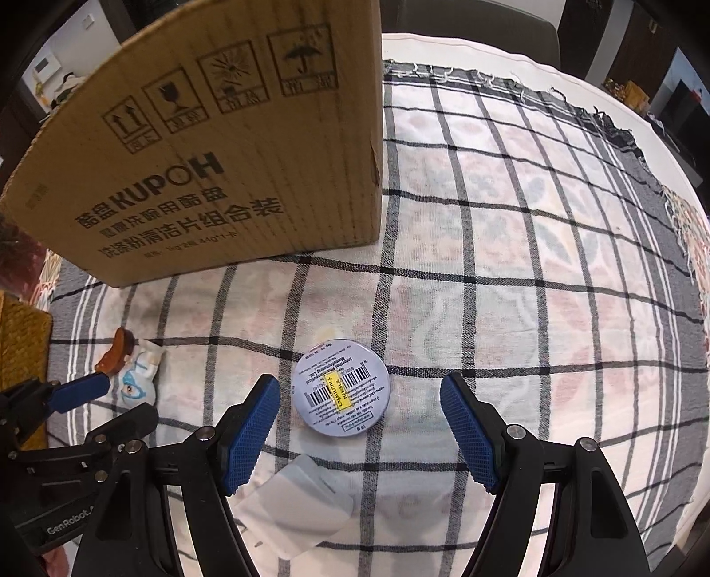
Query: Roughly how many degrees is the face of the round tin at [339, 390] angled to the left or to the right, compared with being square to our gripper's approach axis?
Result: 3° left
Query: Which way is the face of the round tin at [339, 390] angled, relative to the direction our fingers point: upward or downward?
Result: Up
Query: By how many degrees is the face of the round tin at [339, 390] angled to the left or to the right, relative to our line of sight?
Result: 7° left
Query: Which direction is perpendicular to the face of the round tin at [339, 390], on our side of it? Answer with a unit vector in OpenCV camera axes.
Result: (-0.06, -0.30, -0.95)
